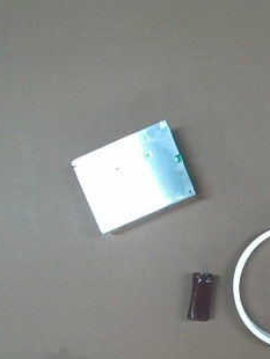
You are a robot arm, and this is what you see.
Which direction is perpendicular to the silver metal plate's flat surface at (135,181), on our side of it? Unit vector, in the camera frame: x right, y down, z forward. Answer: (-0.18, -0.11, -0.98)
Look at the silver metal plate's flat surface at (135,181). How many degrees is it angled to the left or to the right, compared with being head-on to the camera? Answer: Left by 11°.
